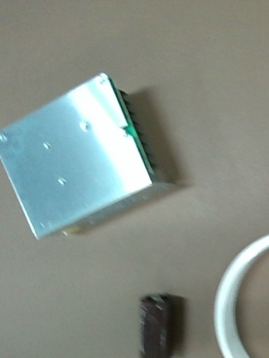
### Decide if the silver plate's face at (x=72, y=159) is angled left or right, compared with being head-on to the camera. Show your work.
Normal (right, down, forward): x=-0.58, y=0.00, z=-0.82
Result: Left.

